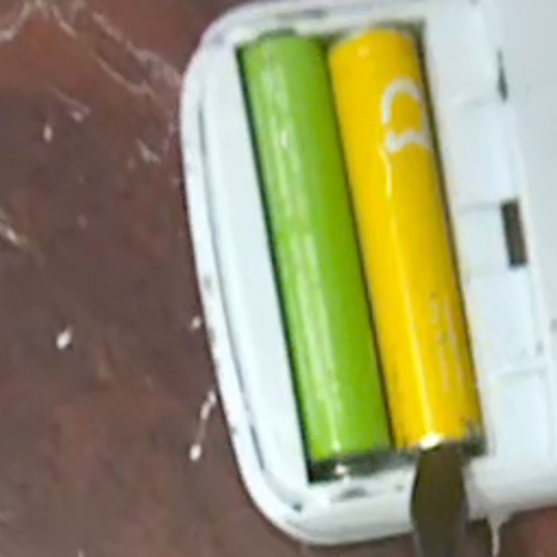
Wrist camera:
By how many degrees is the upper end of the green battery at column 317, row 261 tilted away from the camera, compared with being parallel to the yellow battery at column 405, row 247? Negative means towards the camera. 1
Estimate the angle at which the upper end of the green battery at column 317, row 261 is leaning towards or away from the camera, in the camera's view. Away from the camera by 19 degrees.
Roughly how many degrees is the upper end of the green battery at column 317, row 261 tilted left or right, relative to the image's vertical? Left by 10 degrees.
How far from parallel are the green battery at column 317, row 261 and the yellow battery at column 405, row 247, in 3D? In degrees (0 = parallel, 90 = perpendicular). 2 degrees.
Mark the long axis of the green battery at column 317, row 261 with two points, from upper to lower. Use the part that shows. column 278, row 35 and column 352, row 466
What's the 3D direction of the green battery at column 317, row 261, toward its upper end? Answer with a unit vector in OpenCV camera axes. [-0.17, -0.94, 0.31]
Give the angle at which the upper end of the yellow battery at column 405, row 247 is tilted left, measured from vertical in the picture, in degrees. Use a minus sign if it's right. 11
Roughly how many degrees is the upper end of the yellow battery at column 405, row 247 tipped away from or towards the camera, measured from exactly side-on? Away from the camera by 18 degrees.
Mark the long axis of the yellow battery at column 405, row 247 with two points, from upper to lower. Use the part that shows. column 363, row 30 and column 443, row 444
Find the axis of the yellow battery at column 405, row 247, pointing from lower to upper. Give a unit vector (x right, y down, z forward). [-0.20, -0.93, 0.30]
